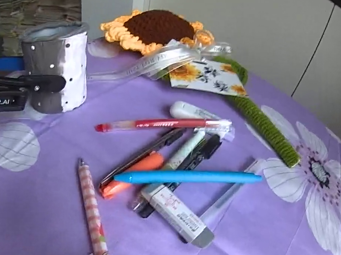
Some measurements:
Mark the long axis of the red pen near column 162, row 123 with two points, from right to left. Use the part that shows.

column 230, row 124 and column 94, row 128

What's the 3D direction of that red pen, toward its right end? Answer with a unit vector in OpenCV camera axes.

x=0.98, y=-0.04, z=0.17

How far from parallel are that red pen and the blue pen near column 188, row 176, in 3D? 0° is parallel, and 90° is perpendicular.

10 deg.

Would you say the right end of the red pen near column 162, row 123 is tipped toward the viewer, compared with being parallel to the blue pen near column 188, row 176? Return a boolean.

True

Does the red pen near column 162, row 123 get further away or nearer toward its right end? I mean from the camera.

Further away.

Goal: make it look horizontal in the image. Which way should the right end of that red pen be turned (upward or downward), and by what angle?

Turn it downward by 1 deg.

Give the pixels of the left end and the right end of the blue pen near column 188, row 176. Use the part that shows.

column 114, row 178 and column 261, row 178

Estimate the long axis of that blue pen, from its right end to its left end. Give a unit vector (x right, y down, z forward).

x=-0.94, y=-0.03, z=-0.33

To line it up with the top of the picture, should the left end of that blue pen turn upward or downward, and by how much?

0 deg.

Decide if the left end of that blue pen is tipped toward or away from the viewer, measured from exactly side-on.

Toward the viewer.

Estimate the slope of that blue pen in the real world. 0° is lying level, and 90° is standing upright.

1 deg.

